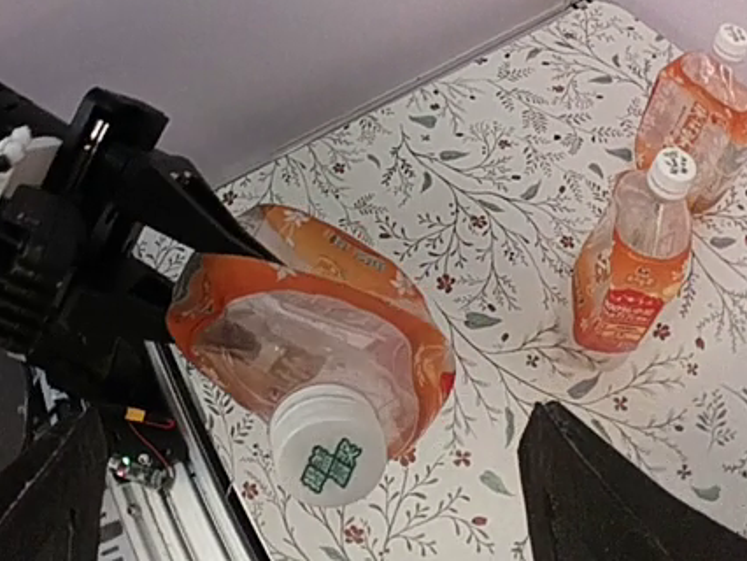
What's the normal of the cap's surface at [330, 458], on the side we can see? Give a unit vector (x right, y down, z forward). x=0.13, y=0.19, z=-0.97
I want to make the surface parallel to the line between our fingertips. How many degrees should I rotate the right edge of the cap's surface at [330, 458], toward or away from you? turn it 1 degree toward me
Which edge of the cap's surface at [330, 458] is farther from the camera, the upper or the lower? the lower edge
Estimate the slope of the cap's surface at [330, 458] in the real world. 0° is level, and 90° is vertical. 42 degrees
